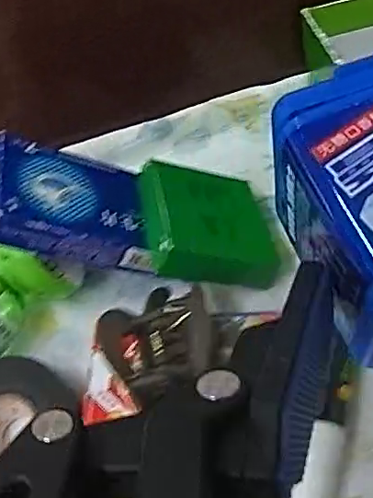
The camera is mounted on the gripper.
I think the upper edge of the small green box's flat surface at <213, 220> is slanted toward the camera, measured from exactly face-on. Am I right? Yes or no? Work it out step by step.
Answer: Normal (right, down, forward): [0.41, -0.67, -0.63]
Result: No.
